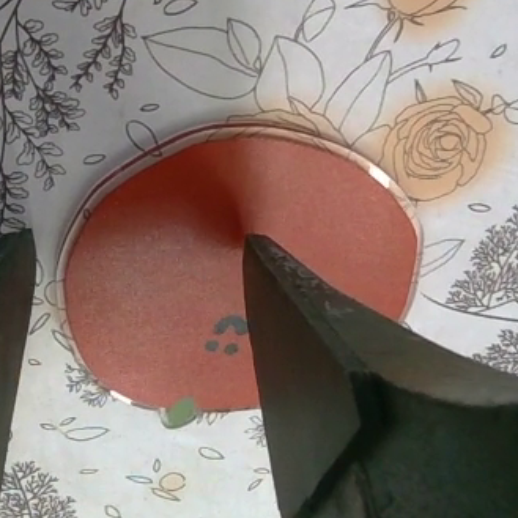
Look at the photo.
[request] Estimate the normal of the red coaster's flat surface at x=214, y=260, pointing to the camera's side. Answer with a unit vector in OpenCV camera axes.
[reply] [0.29, 0.53, -0.80]
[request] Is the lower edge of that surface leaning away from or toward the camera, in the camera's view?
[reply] Away.
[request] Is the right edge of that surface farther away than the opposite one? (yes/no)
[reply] Yes.
